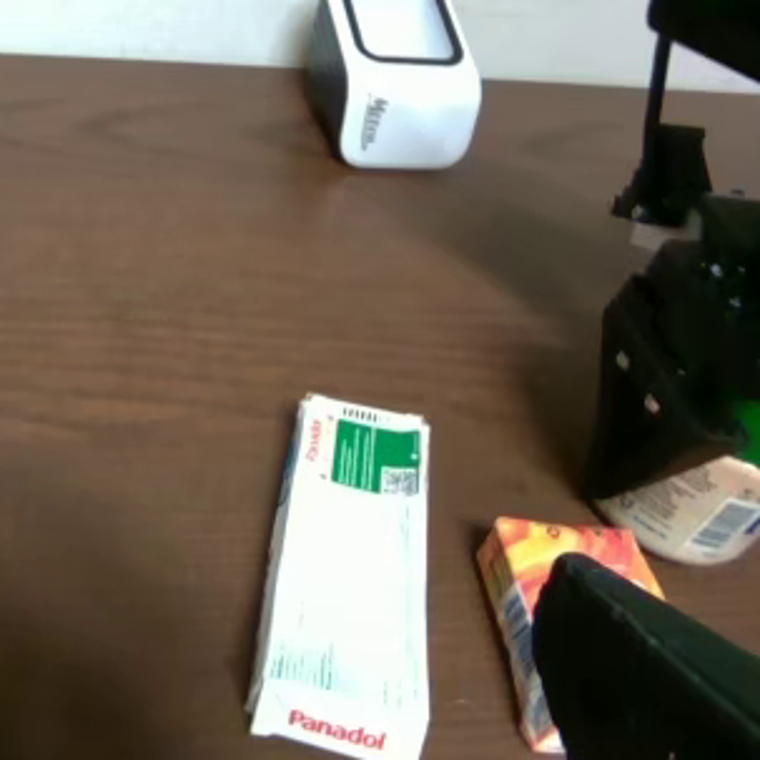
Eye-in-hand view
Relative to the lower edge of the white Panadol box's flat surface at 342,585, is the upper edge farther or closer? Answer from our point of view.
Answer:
farther
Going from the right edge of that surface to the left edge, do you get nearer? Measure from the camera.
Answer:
yep
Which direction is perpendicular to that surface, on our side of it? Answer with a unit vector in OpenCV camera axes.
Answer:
x=0.26, y=-0.68, z=-0.68
